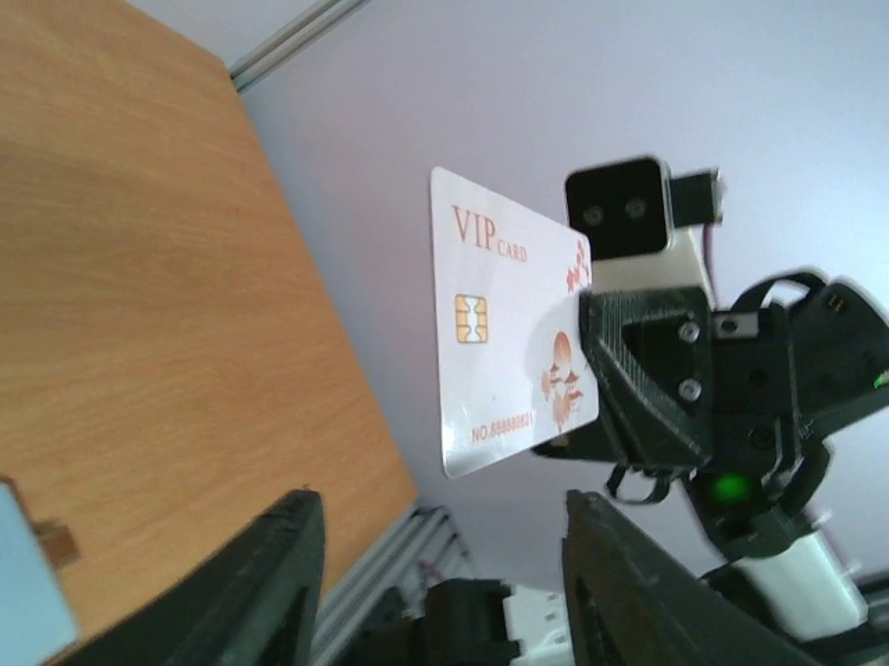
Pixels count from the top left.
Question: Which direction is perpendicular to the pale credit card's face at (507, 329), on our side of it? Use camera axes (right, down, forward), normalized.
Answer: [0.84, -0.06, -0.54]

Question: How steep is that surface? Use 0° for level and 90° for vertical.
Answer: 26 degrees

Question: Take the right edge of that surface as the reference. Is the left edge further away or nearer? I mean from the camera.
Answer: Nearer

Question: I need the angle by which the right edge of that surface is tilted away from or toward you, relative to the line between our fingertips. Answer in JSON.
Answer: {"direction": "away", "degrees": 57}

